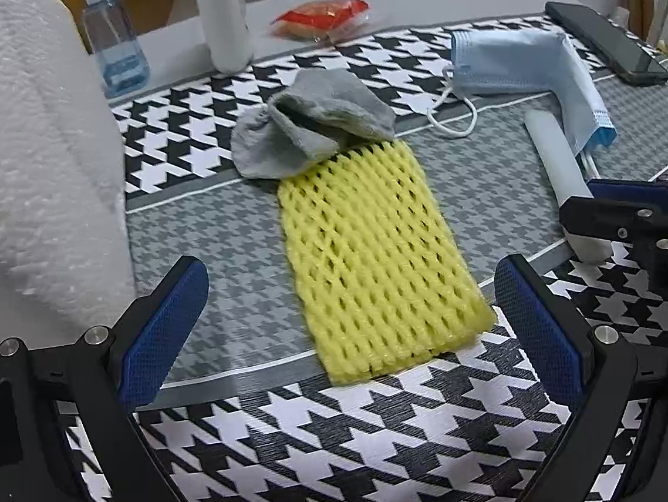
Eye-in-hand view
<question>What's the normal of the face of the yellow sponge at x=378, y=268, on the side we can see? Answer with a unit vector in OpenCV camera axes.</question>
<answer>x=-0.09, y=-0.53, z=-0.84</answer>
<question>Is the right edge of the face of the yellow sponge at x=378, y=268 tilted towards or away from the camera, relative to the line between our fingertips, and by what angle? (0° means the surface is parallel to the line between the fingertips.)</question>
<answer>4 degrees towards</answer>
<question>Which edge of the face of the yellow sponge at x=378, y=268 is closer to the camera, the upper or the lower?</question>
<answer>lower</answer>
